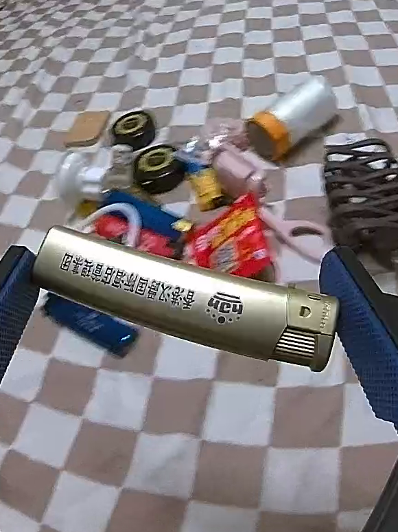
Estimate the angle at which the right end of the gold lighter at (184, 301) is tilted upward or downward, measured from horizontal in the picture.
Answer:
18 degrees down
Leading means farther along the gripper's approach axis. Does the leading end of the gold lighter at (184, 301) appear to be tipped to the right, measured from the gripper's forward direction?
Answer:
nope
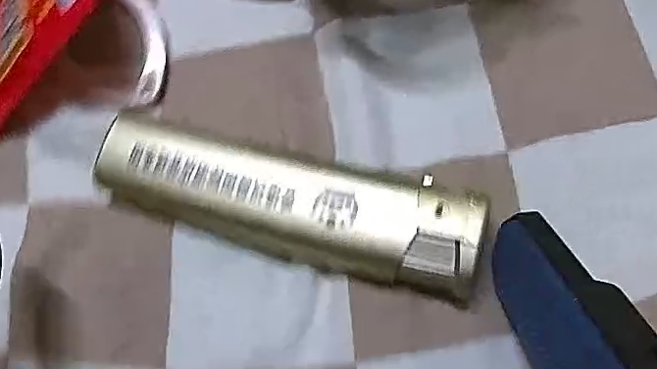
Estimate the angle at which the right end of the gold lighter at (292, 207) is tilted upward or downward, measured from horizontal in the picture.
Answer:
16 degrees down
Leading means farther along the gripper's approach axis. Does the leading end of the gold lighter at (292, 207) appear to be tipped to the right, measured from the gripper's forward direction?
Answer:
nope
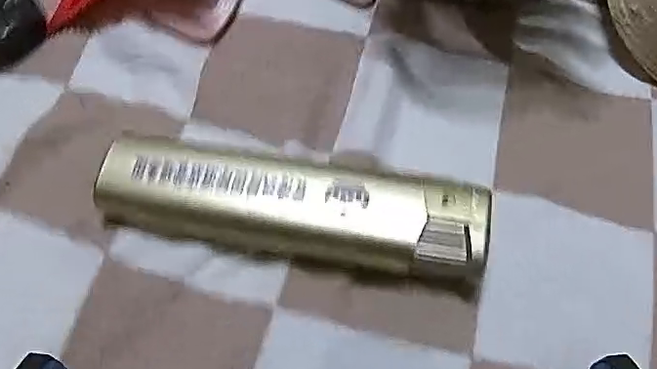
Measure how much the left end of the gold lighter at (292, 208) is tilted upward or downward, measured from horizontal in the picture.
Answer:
11 degrees up
